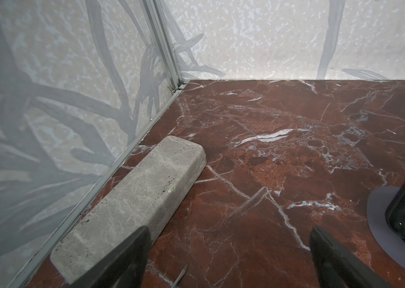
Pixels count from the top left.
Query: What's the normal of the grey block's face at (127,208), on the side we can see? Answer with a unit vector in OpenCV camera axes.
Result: (-0.20, -0.70, -0.69)
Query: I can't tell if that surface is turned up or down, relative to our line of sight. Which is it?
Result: up
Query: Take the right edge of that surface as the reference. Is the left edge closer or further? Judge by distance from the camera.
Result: further
